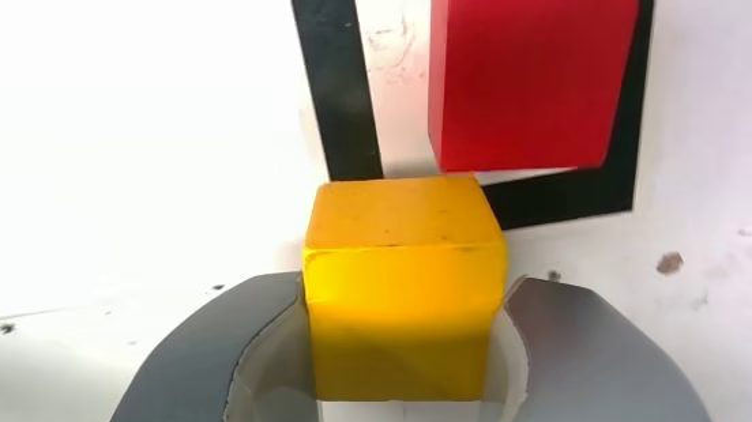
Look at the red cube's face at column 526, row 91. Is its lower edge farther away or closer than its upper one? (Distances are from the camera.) farther away
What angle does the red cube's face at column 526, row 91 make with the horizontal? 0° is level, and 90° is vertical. 2°
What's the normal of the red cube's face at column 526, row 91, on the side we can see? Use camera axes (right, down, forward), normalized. (-0.02, 0.35, -0.94)
